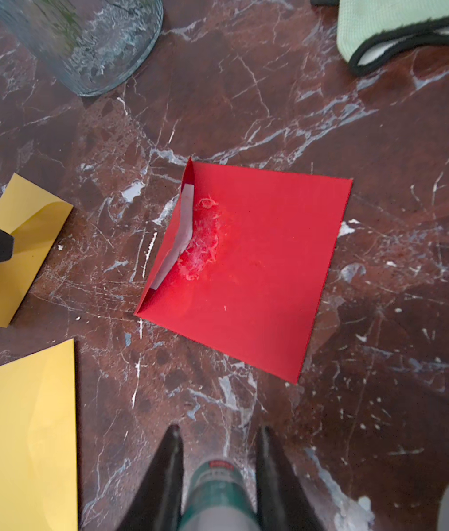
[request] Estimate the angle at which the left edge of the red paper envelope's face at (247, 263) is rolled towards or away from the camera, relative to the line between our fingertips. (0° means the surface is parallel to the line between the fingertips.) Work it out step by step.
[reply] Normal (right, down, forward): x=-0.34, y=-0.29, z=-0.89
Line between the fingertips: x=1.00, y=0.01, z=0.02
Result: 21° away
